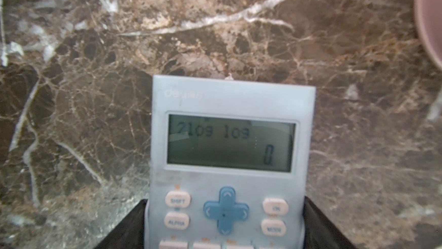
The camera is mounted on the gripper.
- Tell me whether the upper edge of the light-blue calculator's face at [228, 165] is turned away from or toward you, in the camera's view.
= toward
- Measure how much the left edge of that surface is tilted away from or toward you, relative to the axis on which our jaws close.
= 2 deg away
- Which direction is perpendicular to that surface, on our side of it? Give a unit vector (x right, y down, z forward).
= [-0.02, 0.19, -0.98]
